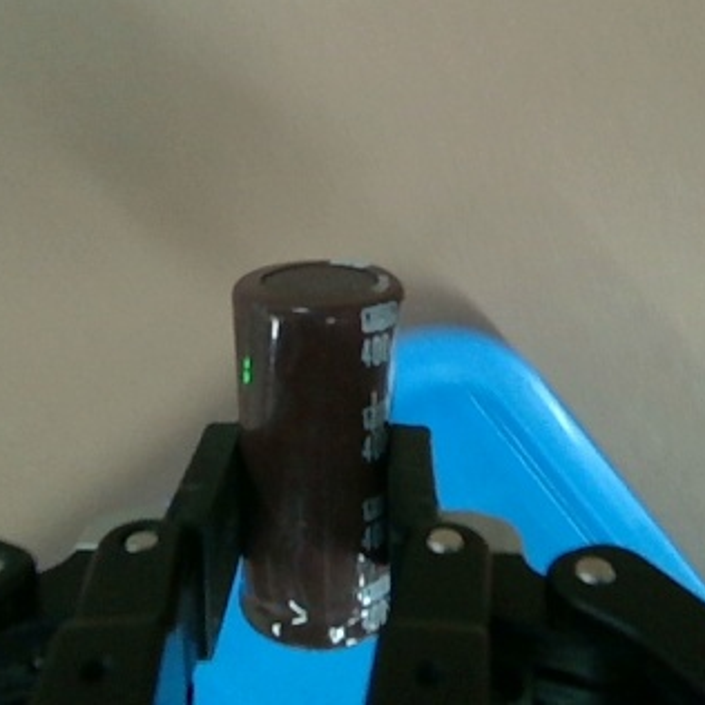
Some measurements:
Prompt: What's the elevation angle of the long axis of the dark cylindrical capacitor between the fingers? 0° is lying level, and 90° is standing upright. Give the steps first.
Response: Ends: upper (308,262); lower (324,645)
Axis, lower to upper (right, down, forward): x=-0.03, y=-0.94, z=-0.33
Up: x=-0.06, y=0.27, z=-0.96
Result: 4°

